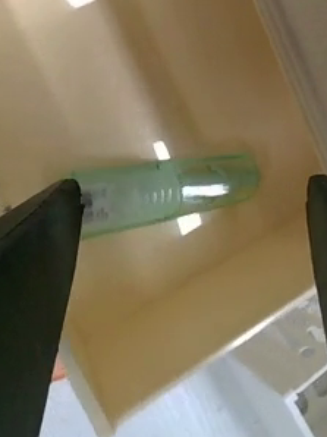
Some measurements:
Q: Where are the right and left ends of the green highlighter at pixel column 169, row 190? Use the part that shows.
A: column 260, row 172 and column 76, row 208
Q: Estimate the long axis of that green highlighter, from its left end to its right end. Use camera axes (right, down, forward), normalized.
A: x=0.94, y=-0.19, z=0.29
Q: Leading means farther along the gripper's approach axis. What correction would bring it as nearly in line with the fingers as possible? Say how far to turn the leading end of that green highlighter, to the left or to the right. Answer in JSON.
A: {"turn": "left", "degrees": 69}
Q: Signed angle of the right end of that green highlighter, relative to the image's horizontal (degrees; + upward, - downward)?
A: 11
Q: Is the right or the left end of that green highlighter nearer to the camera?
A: Left
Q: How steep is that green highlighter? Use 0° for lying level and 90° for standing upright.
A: 2°
